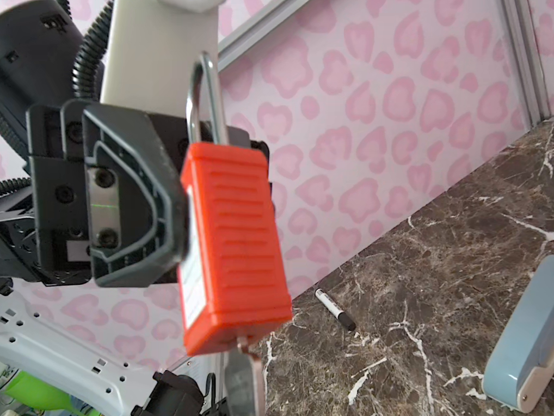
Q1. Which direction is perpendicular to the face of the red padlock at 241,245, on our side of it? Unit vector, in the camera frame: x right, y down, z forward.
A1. (0.30, -0.47, -0.83)

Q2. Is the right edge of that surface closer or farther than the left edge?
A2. farther

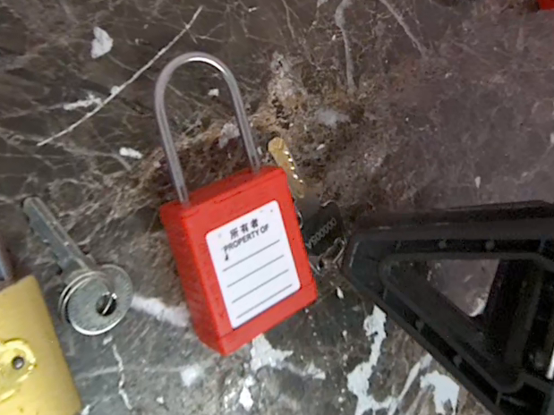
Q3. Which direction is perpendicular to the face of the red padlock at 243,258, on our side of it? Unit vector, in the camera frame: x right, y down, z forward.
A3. (0.53, 0.09, -0.85)

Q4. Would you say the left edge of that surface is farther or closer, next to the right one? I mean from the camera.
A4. closer

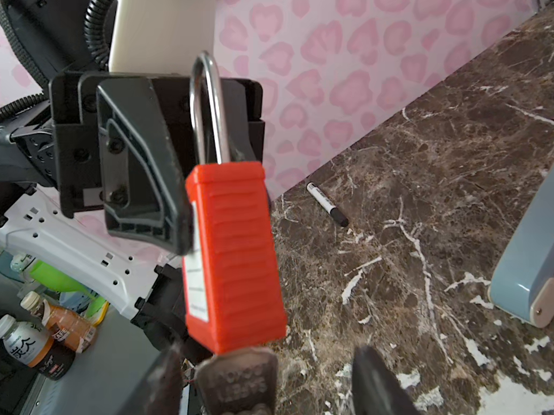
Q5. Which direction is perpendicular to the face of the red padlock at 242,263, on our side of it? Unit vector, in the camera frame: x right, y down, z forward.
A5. (0.32, -0.14, -0.94)

